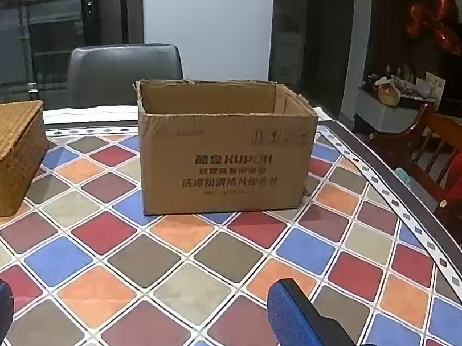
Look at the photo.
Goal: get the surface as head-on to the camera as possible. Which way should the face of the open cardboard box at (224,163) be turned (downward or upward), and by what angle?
Turn it 32 degrees up

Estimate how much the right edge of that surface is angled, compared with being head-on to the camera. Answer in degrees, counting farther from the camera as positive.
14

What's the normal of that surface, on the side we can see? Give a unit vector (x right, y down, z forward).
x=0.22, y=0.54, z=-0.81

